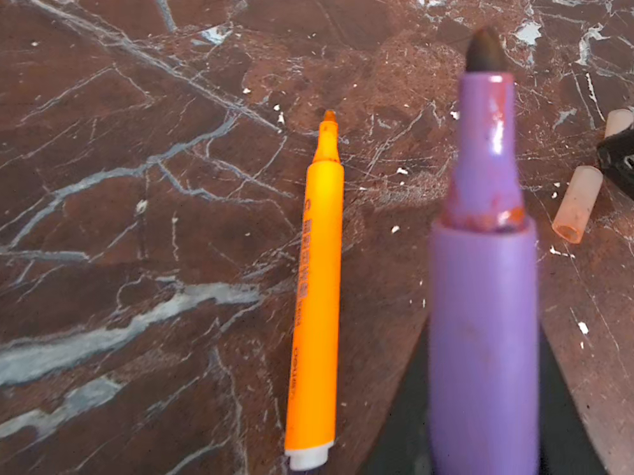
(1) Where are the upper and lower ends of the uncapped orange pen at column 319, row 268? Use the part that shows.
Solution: column 328, row 110 and column 308, row 469
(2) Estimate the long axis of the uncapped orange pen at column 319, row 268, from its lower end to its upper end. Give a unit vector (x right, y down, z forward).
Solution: (0.01, -0.98, 0.20)
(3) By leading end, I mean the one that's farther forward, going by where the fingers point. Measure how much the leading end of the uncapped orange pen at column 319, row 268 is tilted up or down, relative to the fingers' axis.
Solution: up by 36°
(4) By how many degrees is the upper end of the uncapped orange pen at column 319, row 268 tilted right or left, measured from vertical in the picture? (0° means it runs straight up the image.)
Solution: right by 3°
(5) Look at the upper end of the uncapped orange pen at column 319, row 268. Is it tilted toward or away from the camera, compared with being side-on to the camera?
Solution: away
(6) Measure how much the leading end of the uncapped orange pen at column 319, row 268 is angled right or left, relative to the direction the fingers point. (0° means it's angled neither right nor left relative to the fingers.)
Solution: left by 7°
